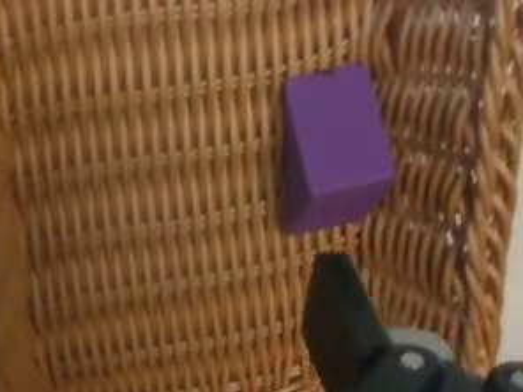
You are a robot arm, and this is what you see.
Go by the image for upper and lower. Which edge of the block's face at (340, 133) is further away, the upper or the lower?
The upper edge
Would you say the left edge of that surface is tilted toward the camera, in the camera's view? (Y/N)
Y
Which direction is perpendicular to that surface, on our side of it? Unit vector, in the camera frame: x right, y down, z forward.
(0.14, -0.20, -0.97)
